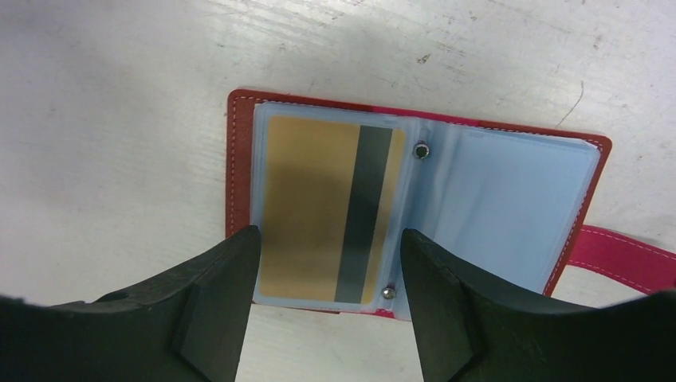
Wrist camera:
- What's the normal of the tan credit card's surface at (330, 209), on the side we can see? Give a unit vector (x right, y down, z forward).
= x=0.03, y=0.36, z=-0.93
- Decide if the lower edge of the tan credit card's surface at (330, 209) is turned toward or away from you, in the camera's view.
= away from me
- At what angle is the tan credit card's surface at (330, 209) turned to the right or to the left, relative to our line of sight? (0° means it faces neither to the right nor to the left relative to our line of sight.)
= 0 degrees
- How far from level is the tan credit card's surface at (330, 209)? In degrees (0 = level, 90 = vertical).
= 2 degrees
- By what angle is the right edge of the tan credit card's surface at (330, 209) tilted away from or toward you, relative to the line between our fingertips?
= 1 degree away from me
